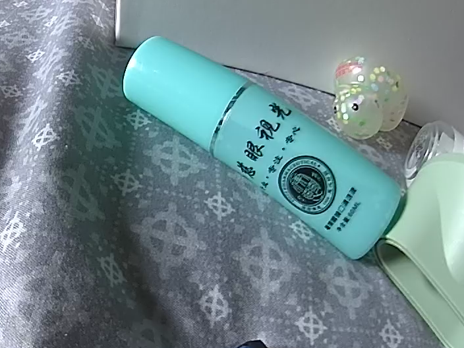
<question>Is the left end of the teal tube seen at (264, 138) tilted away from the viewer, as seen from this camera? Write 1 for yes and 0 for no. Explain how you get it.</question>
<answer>Ends: left (130, 59); right (385, 231)
Axis, right to left (right, down, forward): (-0.81, -0.55, 0.18)
Result: 1</answer>
